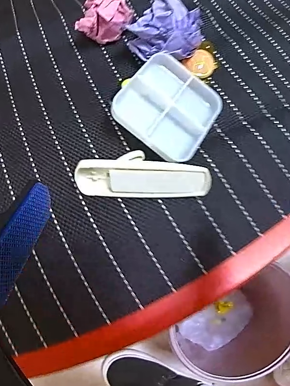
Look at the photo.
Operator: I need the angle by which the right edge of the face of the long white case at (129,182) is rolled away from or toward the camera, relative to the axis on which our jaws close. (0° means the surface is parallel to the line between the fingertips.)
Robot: 2° away
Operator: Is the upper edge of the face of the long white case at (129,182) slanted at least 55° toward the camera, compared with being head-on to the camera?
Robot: No
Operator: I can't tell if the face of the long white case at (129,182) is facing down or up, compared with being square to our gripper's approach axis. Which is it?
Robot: Down
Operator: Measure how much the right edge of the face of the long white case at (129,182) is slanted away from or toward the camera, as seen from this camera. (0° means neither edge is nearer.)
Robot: 6° toward
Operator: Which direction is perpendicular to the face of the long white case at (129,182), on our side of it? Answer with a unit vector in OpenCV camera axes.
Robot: (-0.03, 0.68, -0.73)
